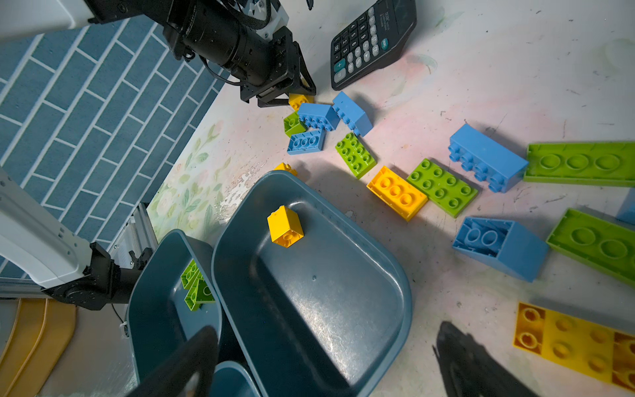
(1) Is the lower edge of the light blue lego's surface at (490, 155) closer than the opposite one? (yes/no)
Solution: yes
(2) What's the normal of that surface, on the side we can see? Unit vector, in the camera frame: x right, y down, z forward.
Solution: [-0.51, -0.37, -0.78]
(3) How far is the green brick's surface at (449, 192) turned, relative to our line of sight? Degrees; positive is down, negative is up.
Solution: -23
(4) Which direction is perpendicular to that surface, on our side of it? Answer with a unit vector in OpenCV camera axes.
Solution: [-0.51, -0.38, -0.77]
